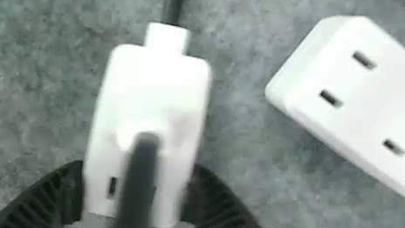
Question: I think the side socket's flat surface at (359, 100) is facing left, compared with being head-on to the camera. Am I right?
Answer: No

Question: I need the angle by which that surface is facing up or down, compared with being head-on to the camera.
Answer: 10° down

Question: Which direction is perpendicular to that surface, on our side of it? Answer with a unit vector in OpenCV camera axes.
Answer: x=0.09, y=0.18, z=-0.98

